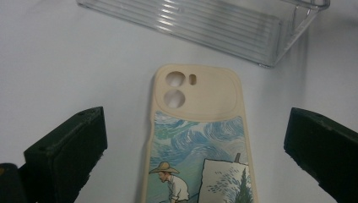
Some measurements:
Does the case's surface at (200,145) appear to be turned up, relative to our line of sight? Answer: Yes.
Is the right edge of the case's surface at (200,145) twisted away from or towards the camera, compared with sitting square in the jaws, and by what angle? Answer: Away by 4°.
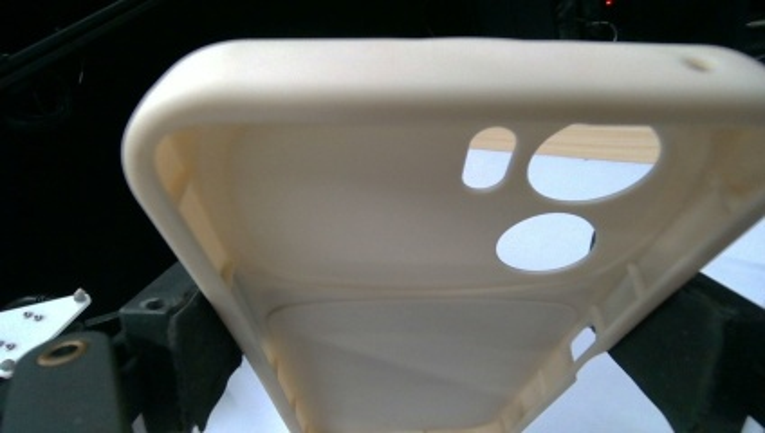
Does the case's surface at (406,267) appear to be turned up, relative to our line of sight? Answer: No.
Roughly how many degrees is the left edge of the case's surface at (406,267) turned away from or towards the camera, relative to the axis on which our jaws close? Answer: Towards by 1°.
